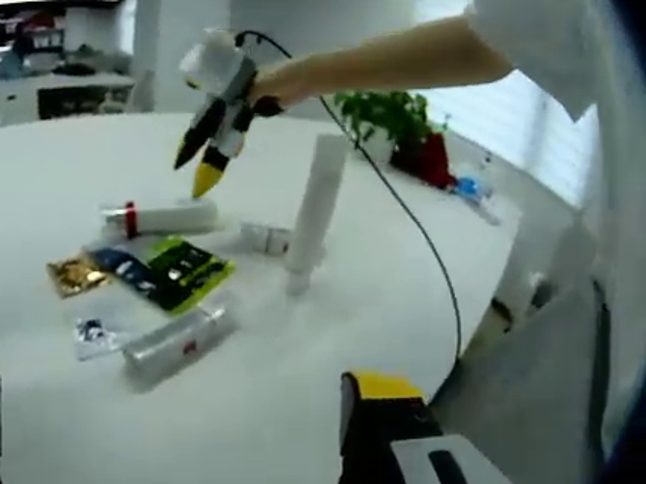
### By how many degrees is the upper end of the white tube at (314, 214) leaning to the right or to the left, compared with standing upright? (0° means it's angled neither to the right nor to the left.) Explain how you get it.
Ends: upper (333, 133); lower (289, 294)
Axis, lower to upper (right, down, forward): [0.29, -0.85, -0.44]
Up: [0.31, -0.83, -0.46]
Result: 2° left

